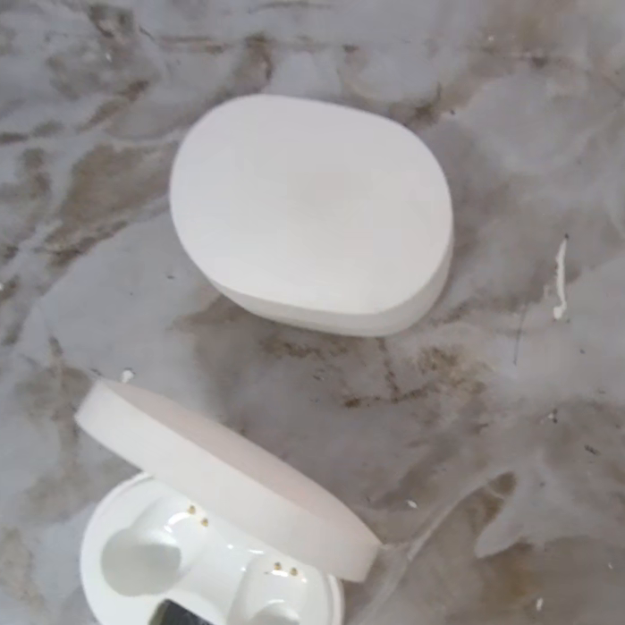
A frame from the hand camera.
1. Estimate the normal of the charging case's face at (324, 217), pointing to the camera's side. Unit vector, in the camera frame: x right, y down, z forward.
x=-0.21, y=-0.27, z=-0.94
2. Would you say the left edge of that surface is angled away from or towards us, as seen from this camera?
away
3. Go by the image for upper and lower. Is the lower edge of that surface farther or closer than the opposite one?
closer
